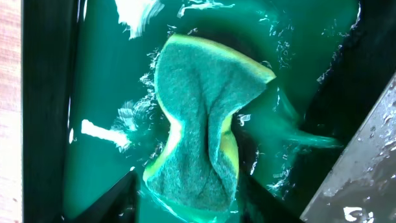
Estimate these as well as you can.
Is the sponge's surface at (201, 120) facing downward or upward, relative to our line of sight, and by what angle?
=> downward by 25°
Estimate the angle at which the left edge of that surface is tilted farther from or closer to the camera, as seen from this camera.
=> 0°
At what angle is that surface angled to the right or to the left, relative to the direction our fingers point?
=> to the left by 3°
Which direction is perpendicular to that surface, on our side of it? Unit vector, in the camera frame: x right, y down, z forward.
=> [-0.01, 0.38, -0.92]
